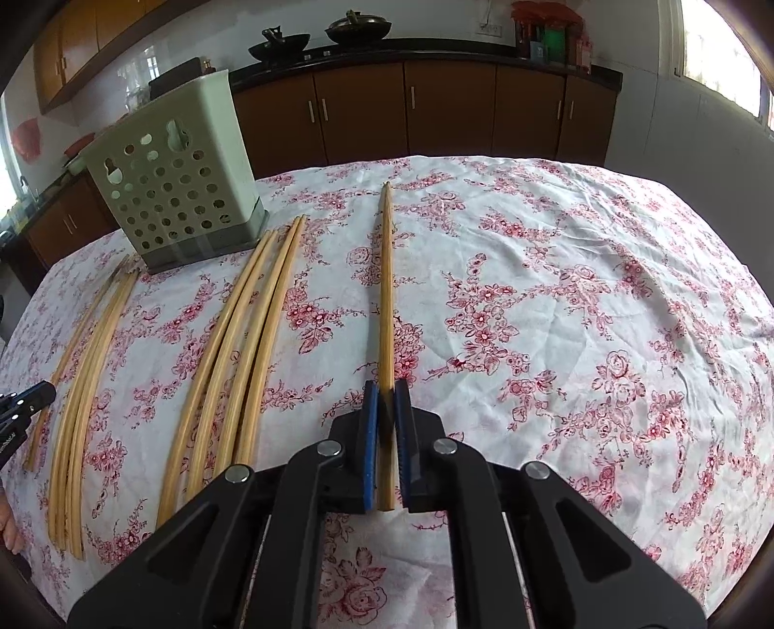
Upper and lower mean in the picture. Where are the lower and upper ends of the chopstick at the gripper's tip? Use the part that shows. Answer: (386,510) and (387,181)
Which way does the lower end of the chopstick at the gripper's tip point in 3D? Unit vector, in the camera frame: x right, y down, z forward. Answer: [0.00, 0.76, -0.65]
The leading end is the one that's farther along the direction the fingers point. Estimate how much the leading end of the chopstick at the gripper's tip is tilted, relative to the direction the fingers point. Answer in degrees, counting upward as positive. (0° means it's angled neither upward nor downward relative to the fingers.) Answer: 34
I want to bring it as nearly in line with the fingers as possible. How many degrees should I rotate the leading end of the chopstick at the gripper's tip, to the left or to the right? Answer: 0 degrees.
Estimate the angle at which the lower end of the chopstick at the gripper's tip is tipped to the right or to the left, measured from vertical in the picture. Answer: 0 degrees.
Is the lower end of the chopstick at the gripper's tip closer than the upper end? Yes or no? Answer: Yes.
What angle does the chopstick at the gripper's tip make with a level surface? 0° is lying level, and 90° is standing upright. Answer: 0 degrees.
